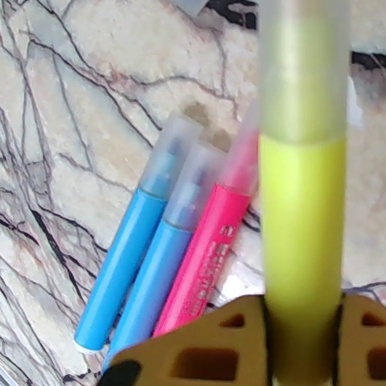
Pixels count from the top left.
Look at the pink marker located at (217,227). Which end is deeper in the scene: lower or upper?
The lower end.
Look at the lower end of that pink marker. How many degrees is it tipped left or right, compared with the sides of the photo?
Left by 22°.
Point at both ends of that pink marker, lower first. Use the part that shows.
(171,343) and (264,107)
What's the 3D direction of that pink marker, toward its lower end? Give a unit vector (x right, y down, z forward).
[-0.36, 0.91, 0.22]
